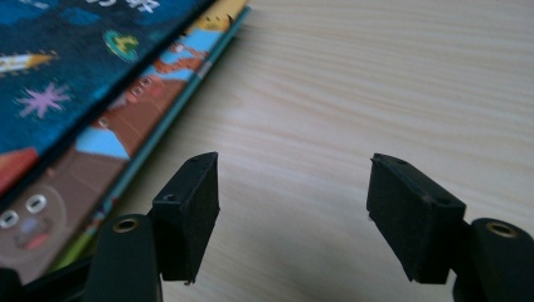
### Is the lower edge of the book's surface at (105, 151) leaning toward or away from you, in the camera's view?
toward

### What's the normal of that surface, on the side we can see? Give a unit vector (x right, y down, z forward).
[-0.01, -0.54, -0.84]

